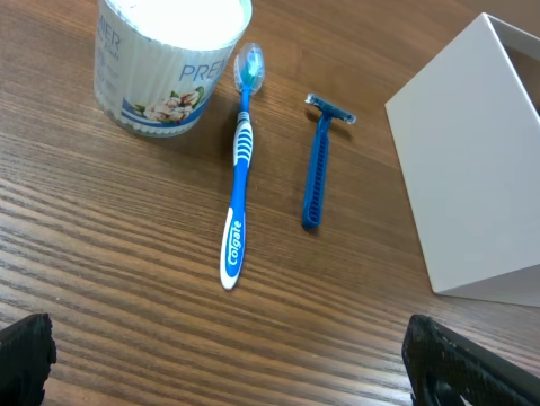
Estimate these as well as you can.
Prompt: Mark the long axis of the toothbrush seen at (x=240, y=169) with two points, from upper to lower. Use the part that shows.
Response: (x=251, y=43) and (x=230, y=289)

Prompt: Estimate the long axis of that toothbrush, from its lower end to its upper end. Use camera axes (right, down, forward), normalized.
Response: x=0.03, y=-0.87, z=0.50

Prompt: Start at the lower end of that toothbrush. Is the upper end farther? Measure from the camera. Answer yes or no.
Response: Yes

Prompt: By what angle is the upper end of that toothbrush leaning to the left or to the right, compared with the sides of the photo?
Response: Right by 5°

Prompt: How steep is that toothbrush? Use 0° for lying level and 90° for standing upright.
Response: 0°

